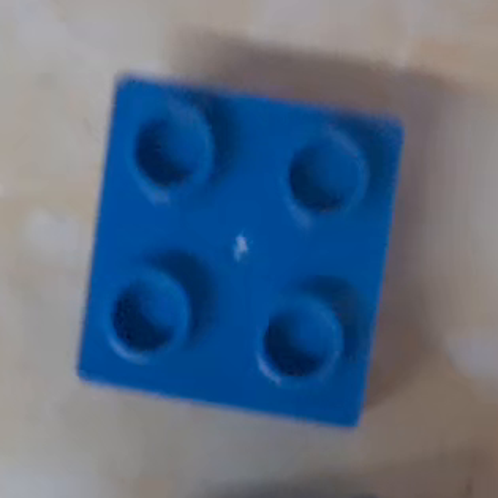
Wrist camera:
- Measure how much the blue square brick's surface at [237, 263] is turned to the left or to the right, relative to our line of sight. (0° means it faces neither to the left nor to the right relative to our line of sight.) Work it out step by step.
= Normal (right, down, forward): [-0.05, -0.03, -1.00]
Result: 3° left
